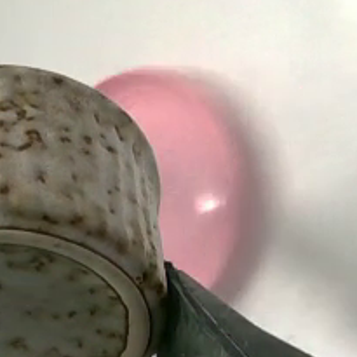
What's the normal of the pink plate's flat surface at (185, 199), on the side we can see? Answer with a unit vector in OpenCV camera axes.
x=-0.66, y=-0.08, z=-0.75
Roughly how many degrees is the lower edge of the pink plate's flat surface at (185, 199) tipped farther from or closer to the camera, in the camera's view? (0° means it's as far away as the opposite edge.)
5 degrees closer
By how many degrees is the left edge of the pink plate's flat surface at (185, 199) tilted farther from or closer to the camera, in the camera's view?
41 degrees farther
